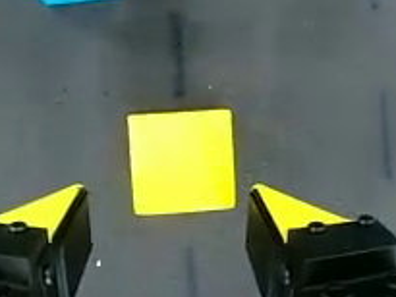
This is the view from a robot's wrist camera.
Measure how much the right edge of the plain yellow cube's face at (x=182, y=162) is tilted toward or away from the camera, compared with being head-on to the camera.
Away by 1 deg
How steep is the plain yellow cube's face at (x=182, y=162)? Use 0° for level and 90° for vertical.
2 deg
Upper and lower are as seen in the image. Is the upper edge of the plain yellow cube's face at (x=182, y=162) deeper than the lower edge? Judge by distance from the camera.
Nope
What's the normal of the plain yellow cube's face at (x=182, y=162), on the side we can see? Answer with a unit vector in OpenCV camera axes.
[0.06, 0.11, -0.99]
